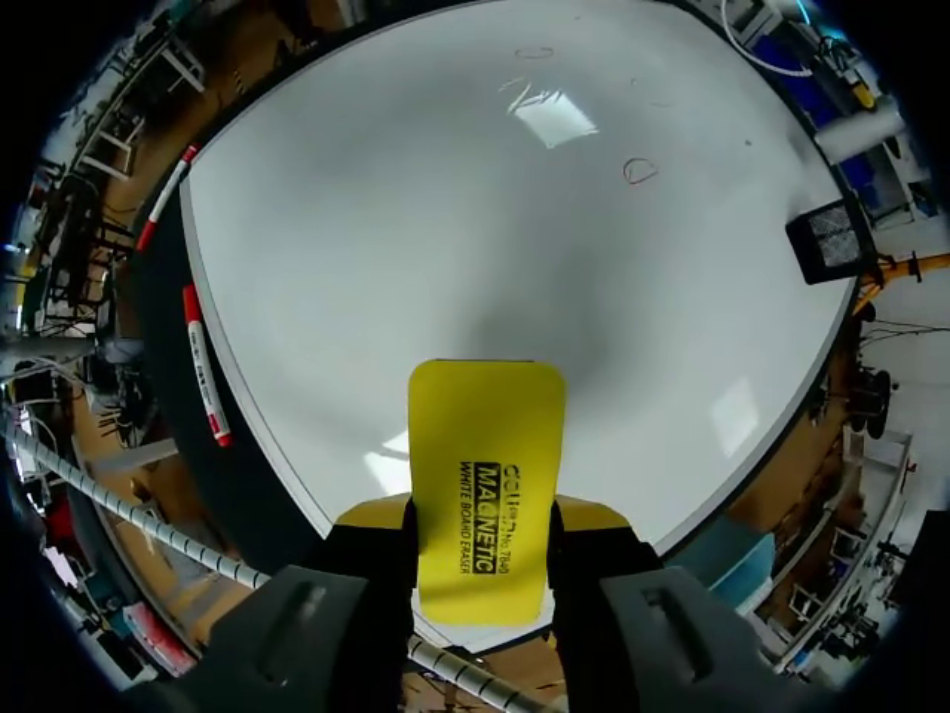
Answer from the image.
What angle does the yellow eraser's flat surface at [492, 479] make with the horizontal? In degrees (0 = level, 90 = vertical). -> 5 degrees
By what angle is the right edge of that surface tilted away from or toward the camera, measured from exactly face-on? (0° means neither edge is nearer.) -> 3 degrees away
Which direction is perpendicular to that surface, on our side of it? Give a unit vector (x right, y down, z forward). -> x=0.00, y=-0.10, z=-1.00
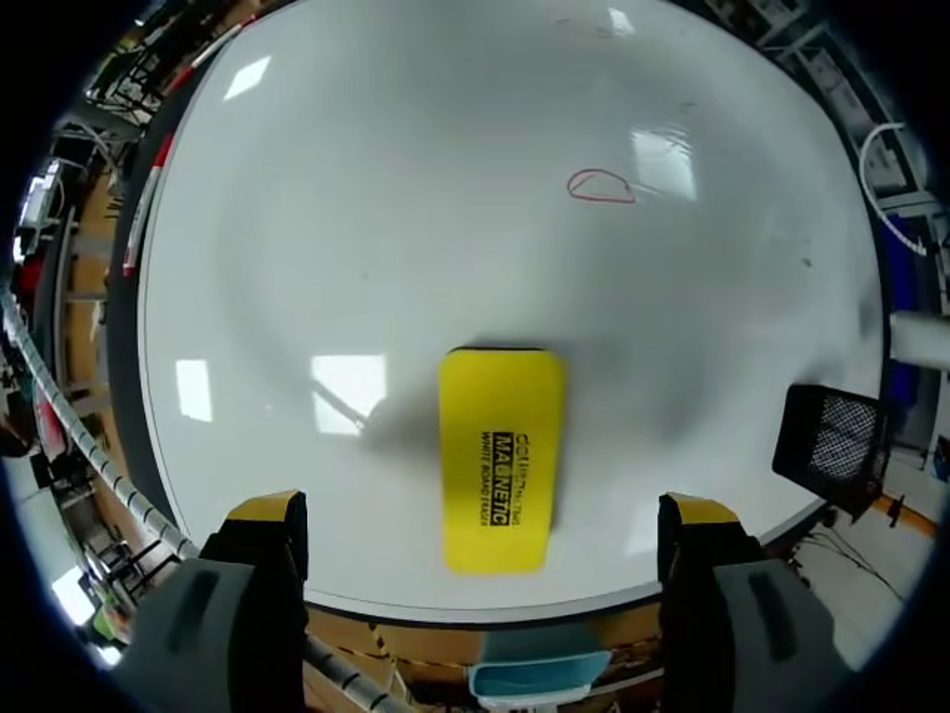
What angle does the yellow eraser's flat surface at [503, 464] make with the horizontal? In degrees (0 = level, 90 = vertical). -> 2 degrees
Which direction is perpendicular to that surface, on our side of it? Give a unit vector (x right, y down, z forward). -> x=-0.03, y=0.05, z=-1.00
